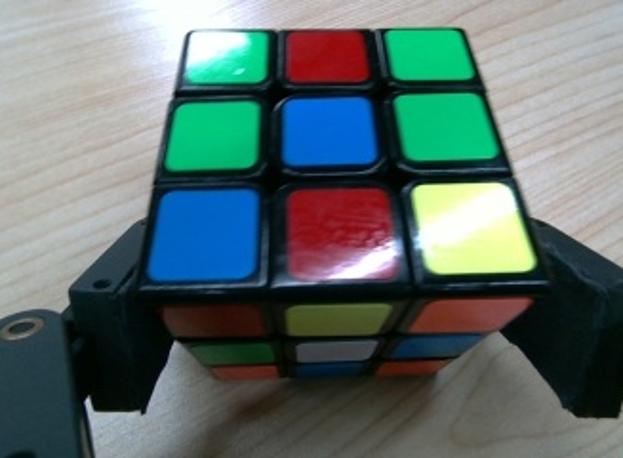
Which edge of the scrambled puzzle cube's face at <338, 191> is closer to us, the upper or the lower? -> The lower edge
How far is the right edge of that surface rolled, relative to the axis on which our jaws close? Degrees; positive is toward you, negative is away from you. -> 3
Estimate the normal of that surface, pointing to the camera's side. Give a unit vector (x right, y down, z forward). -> (-0.01, -0.45, -0.89)
